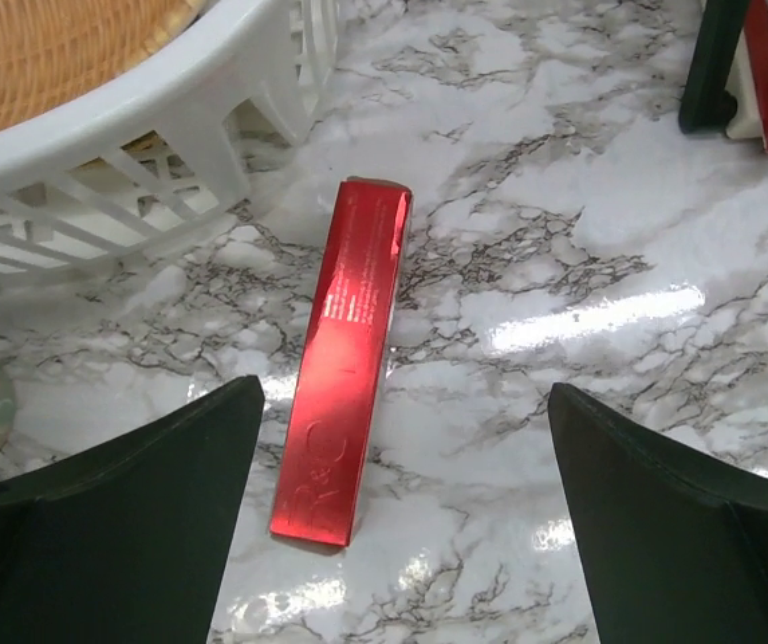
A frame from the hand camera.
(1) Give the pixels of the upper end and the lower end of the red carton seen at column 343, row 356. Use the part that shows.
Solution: column 377, row 179 and column 309, row 541
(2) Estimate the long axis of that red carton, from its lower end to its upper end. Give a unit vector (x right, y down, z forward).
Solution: x=0.18, y=-0.98, z=0.11
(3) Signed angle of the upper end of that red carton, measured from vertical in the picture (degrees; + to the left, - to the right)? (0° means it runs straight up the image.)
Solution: -11
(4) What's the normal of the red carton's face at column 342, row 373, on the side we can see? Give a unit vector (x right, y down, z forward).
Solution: x=-0.02, y=-0.11, z=-0.99
